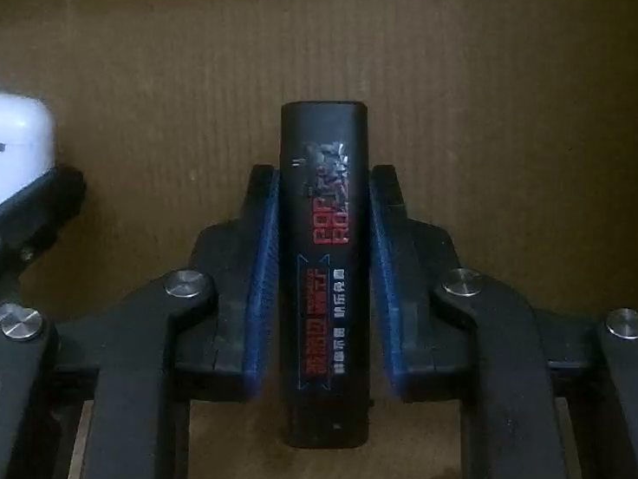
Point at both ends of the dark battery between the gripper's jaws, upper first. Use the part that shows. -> (322, 101) and (330, 448)
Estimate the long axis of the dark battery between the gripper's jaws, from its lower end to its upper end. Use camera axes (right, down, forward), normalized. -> (-0.02, -0.99, -0.16)
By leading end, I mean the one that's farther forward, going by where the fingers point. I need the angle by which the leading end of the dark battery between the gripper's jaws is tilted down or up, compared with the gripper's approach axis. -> Up by 64°
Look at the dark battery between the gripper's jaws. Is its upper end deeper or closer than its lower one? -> Closer
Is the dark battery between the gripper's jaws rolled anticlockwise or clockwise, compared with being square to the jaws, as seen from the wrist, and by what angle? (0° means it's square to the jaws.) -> Anticlockwise by 2°
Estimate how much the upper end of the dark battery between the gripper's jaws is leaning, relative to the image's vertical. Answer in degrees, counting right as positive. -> -1
